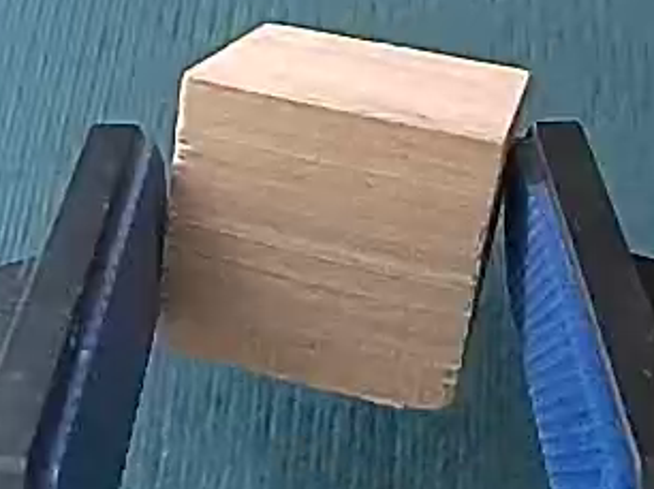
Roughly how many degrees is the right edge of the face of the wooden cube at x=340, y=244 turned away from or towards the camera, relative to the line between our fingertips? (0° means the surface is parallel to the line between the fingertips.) 13 degrees towards the camera
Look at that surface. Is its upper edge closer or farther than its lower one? Closer
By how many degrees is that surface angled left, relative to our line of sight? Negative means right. 14
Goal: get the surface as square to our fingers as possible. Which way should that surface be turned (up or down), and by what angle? Turn it 8 degrees down
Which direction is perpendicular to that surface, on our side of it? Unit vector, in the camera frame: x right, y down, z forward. x=-0.22, y=0.42, z=-0.88
